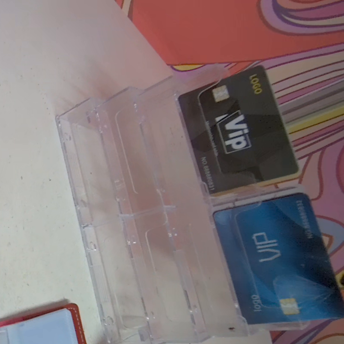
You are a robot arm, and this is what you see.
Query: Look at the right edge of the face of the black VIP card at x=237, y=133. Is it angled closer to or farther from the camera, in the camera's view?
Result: farther
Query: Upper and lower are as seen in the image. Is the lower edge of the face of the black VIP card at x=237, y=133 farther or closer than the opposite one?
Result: closer
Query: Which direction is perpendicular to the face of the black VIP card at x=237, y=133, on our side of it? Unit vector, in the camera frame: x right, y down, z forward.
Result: (0.13, -0.27, -0.95)
